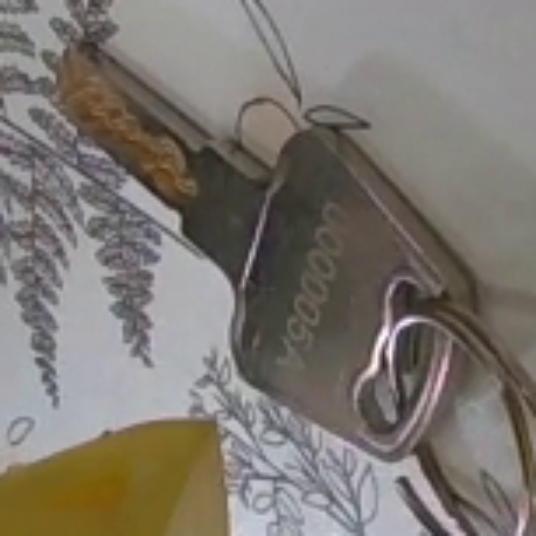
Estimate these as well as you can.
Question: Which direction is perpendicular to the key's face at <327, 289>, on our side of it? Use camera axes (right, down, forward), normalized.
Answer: (-0.70, 0.23, -0.68)

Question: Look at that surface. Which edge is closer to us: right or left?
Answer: Right.

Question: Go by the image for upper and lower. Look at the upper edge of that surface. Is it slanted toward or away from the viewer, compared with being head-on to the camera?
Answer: Toward.

